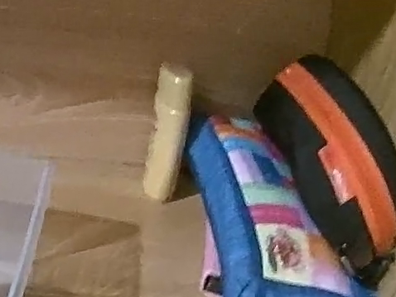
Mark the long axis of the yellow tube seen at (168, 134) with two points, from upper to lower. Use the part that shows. (179, 66) and (154, 201)
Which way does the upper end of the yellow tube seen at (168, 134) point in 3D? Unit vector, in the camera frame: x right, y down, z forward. [0.24, -0.86, -0.46]
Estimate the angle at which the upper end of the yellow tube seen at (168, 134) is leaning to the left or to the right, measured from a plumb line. Right by 1°.
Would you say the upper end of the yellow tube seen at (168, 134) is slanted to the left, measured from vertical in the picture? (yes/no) No.
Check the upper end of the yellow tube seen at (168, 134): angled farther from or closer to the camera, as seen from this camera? Closer.
